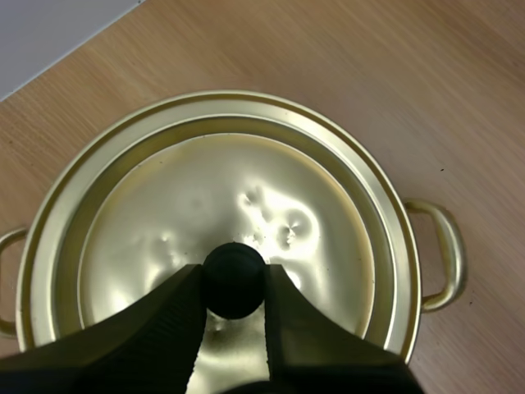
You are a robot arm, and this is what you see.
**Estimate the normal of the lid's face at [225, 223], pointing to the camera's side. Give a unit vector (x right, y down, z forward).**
(0.08, -0.08, -0.99)

